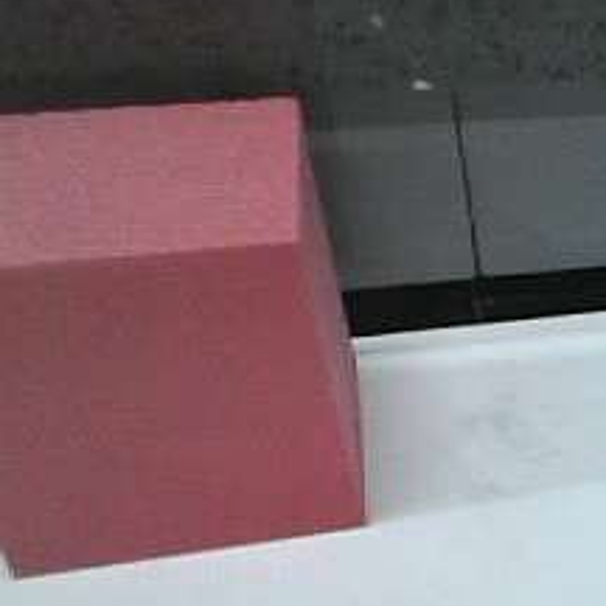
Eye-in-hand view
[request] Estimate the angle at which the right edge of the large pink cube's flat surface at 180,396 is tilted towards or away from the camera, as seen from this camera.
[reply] 5 deg towards.
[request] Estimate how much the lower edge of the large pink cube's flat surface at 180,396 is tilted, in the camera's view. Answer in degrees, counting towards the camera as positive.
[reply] -34
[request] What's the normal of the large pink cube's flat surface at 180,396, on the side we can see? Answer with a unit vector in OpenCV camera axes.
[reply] [-0.02, 0.51, -0.86]
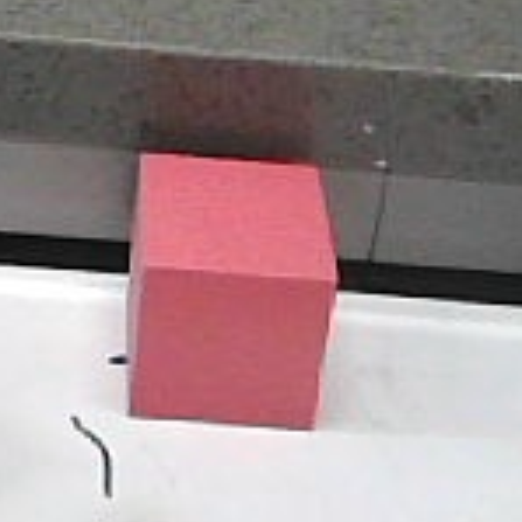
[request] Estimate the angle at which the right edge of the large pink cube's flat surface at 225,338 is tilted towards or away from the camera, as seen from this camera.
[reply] 2 deg away.
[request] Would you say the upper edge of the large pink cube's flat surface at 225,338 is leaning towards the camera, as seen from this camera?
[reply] Yes.
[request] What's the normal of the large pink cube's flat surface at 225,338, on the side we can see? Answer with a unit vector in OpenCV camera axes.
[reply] [0.05, 0.63, -0.77]
